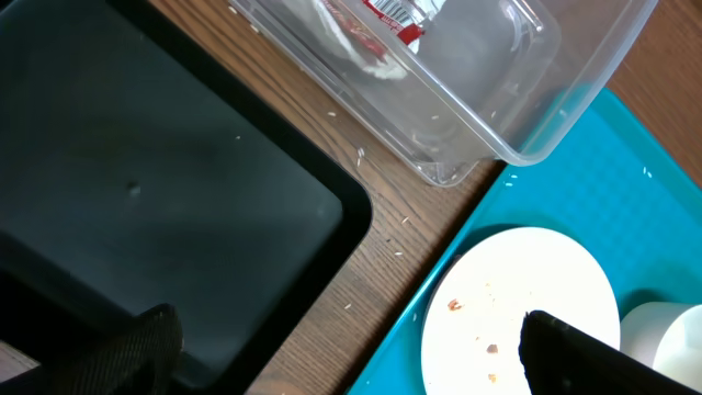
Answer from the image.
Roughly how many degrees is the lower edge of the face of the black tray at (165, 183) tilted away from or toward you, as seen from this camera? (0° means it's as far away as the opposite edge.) 3 degrees toward
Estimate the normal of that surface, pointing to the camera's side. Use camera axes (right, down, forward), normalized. x=0.25, y=-0.02, z=-0.97
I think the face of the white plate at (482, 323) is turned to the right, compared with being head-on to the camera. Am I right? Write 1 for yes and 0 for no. 1
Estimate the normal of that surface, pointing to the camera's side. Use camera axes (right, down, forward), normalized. x=0.25, y=0.00, z=-0.97
